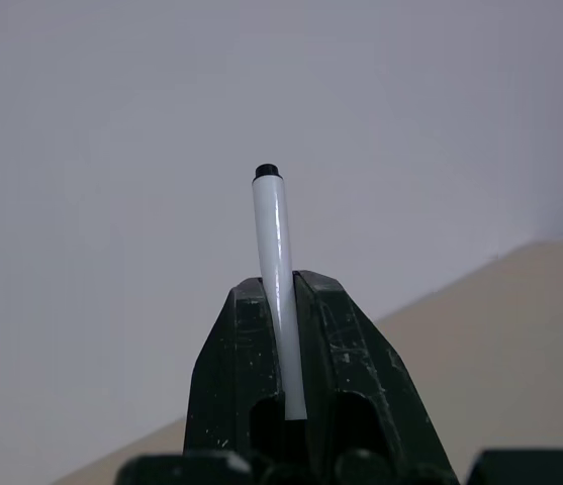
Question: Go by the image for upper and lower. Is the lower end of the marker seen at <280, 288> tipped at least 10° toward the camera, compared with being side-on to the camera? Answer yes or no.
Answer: Yes.

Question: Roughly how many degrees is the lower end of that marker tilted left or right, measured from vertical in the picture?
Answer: 7° right.

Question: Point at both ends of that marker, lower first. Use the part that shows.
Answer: <297, 420> and <263, 164>

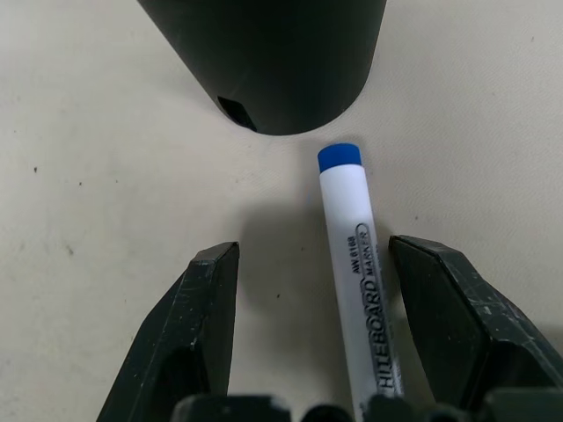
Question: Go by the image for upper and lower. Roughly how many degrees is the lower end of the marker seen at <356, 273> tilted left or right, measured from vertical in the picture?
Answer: 9° right.

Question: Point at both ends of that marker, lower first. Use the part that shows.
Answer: <378, 420> and <337, 144>

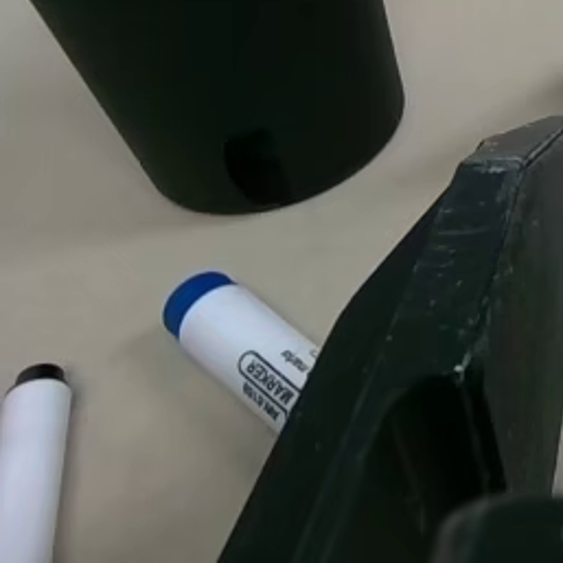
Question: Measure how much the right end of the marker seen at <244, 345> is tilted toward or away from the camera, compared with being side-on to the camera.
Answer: 40° toward the camera.

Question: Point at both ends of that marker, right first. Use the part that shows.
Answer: <306, 403> and <180, 286>

